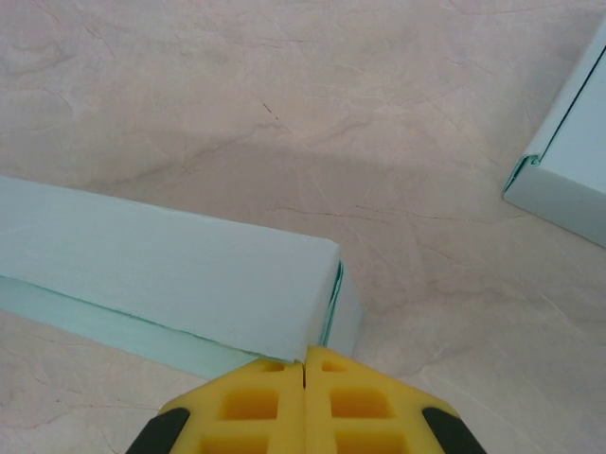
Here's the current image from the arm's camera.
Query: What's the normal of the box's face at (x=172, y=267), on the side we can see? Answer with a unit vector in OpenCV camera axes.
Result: x=-0.12, y=-0.62, z=-0.77
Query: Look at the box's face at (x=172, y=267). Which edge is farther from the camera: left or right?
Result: The left edge.
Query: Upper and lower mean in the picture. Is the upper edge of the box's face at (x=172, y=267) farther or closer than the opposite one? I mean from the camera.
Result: Farther.
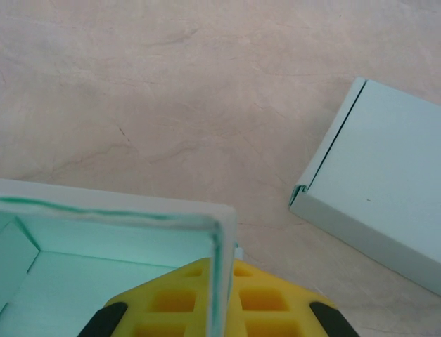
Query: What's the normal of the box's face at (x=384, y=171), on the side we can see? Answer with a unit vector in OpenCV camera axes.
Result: x=-0.07, y=-0.41, z=-0.91
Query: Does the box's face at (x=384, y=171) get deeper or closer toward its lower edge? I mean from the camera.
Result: Closer.
